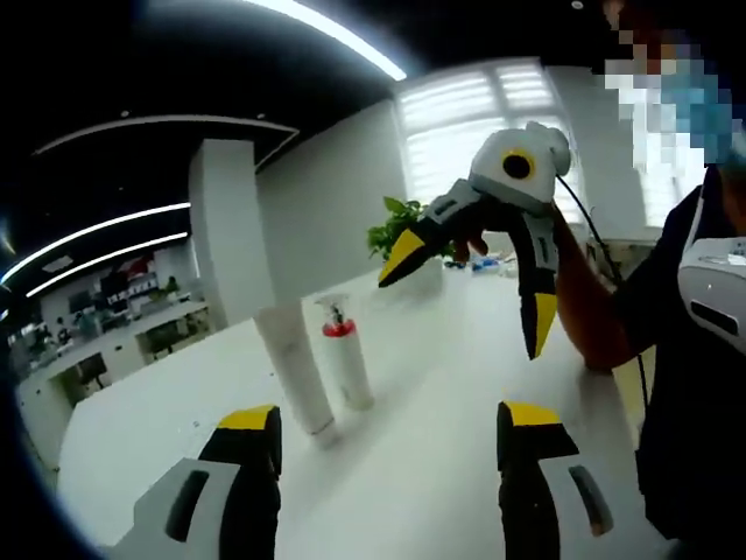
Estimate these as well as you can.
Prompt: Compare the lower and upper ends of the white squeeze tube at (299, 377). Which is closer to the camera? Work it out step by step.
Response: Ends: lower (328, 445); upper (276, 306)
Axis, upper to lower (right, down, forward): [0.20, 0.97, 0.13]
Result: Upper.

